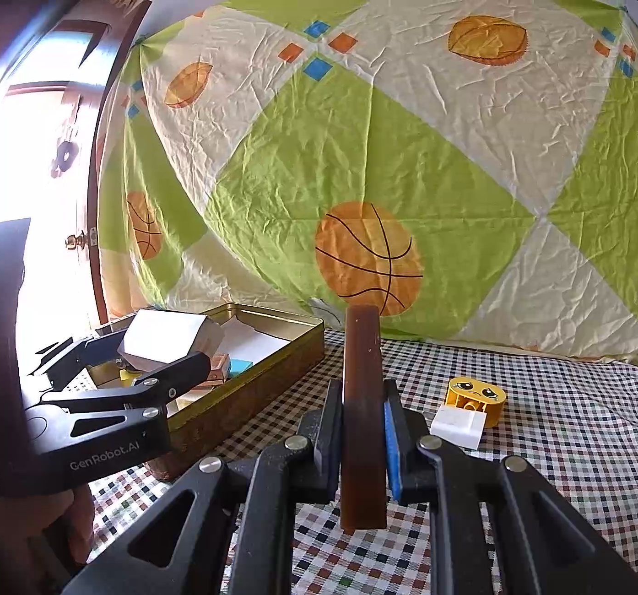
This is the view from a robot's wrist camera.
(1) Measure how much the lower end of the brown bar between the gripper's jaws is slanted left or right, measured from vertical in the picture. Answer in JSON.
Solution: {"direction": "right", "degrees": 2}
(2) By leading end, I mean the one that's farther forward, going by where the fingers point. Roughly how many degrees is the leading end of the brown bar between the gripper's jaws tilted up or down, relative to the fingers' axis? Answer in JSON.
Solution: {"direction": "up", "degrees": 35}
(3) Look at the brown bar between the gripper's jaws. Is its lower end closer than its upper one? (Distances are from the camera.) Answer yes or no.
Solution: Yes
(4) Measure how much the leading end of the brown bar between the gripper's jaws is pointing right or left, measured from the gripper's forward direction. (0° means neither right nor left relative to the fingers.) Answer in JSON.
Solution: {"direction": "left", "degrees": 1}
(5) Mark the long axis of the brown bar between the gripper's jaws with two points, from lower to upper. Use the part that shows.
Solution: (365, 530) and (359, 305)
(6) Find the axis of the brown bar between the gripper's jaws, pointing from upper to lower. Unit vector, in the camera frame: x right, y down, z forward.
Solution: (-0.07, 0.73, -0.68)
